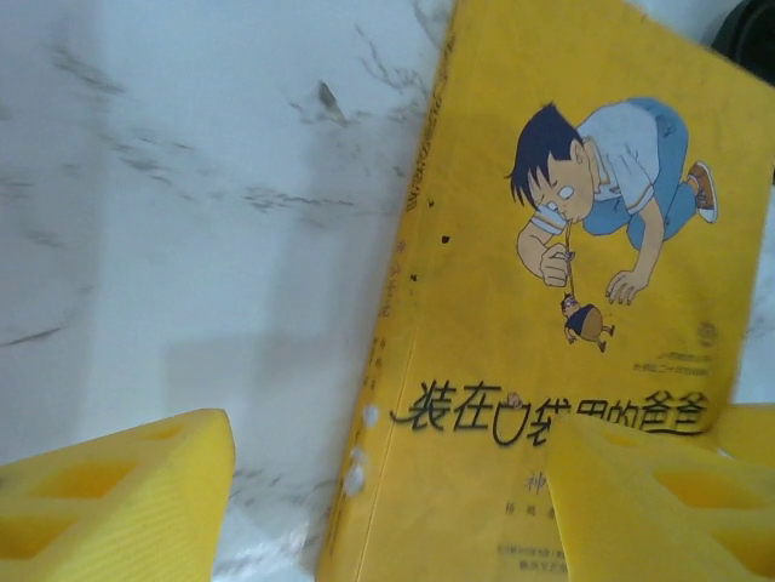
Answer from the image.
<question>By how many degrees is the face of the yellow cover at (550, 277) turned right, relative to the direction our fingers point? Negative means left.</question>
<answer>24</answer>
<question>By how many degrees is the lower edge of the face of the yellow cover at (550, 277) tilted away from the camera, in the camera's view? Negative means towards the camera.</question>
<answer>-3</answer>
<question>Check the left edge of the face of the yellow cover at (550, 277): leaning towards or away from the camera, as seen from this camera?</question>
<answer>towards the camera</answer>
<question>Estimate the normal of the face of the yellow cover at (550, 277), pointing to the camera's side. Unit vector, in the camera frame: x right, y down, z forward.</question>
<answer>x=0.35, y=-0.02, z=-0.94</answer>
